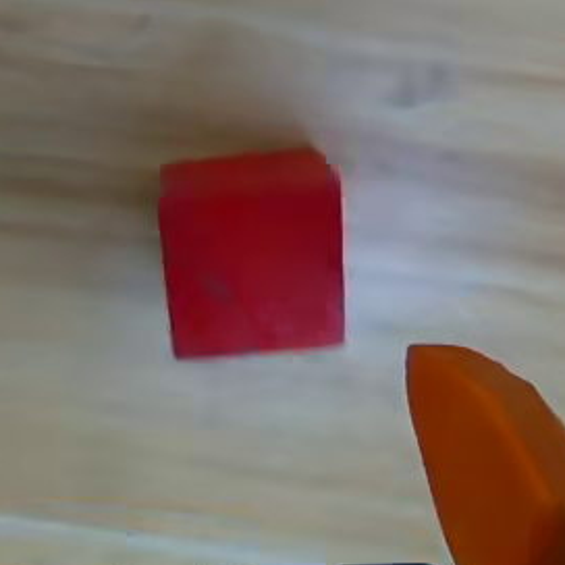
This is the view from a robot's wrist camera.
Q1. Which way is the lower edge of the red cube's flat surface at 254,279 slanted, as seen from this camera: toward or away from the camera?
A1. away

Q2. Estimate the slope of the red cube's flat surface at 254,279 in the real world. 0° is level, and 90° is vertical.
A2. 1 degree

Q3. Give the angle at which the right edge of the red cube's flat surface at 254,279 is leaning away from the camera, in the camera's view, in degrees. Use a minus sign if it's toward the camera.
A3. 4

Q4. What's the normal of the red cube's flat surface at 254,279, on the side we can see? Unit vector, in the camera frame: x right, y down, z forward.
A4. [0.10, 0.33, -0.94]

